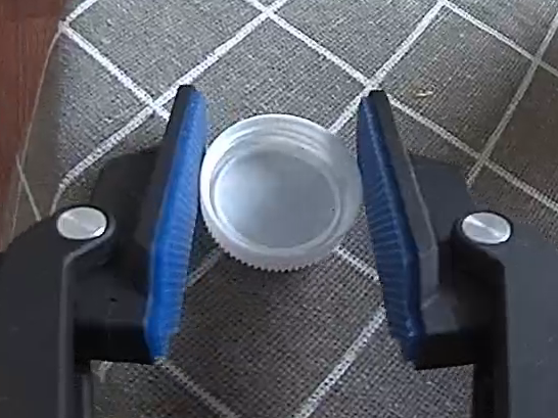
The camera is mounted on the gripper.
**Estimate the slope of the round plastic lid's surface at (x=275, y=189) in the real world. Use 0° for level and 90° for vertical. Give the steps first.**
Normal (right, down, forward): [0.23, -0.33, -0.92]
Up: [0.17, -0.41, -0.90]
Result: 6°

